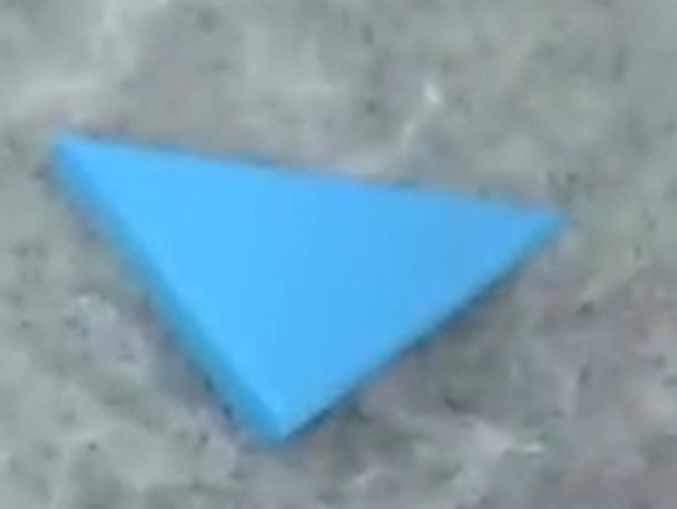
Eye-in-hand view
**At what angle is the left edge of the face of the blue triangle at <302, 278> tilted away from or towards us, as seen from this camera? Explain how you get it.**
Normal (right, down, forward): x=0.28, y=-0.30, z=-0.91
Result: 16° towards

